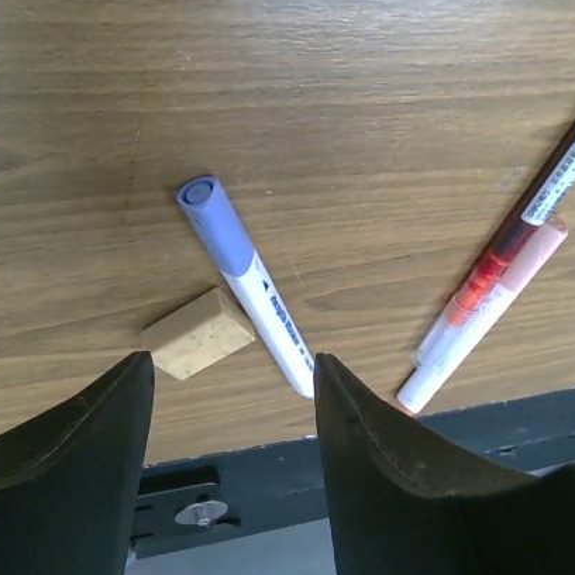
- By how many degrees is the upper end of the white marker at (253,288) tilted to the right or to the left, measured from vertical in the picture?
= to the left by 30 degrees
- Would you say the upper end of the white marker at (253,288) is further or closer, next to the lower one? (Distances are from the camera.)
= closer
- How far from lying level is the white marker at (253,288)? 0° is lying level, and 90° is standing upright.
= 0 degrees
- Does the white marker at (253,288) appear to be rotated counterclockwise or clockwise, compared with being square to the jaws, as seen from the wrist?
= counterclockwise
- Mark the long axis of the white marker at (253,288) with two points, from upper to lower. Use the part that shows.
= (191,180) and (315,395)
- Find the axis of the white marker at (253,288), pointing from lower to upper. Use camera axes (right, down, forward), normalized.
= (-0.28, -0.56, -0.78)
